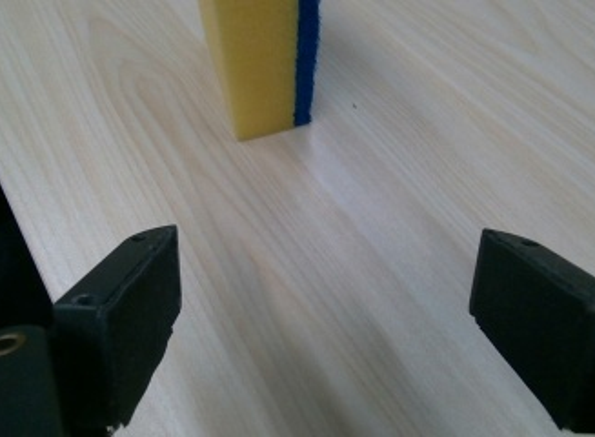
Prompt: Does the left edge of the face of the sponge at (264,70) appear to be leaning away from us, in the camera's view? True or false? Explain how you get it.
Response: Normal (right, down, forward): (0.28, 0.87, -0.41)
Result: false

